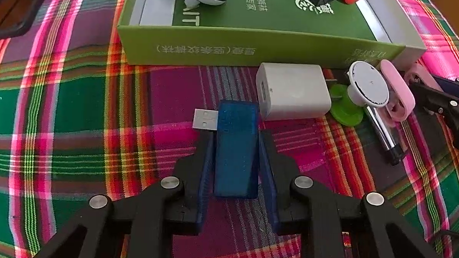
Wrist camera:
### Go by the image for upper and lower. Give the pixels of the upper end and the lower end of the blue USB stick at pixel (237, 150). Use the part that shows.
(236, 101) and (238, 198)

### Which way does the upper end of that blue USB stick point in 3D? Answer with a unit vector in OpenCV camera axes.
[-0.01, -0.97, 0.24]

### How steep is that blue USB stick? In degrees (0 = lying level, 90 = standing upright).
6 deg

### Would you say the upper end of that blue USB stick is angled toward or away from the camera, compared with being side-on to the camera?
Away

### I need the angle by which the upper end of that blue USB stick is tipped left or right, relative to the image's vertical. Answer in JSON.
{"direction": "left", "degrees": 1}

